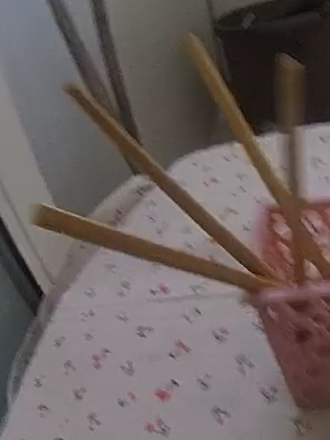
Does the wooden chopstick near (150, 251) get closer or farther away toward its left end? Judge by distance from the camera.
closer
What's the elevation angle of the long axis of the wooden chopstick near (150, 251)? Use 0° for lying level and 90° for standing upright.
51°
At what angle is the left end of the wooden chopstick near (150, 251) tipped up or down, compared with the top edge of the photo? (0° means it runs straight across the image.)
up by 18°
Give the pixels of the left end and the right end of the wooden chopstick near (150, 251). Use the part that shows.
(33, 213) and (271, 288)
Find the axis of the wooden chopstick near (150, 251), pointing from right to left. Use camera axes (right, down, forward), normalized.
x=-0.77, y=-0.29, z=-0.57
